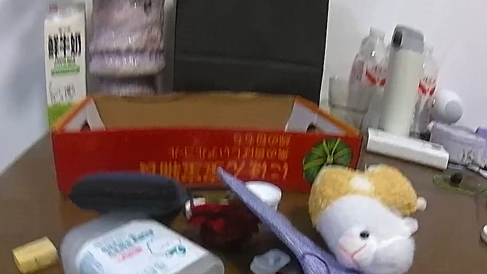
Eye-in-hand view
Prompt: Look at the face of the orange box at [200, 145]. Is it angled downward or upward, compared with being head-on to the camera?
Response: down

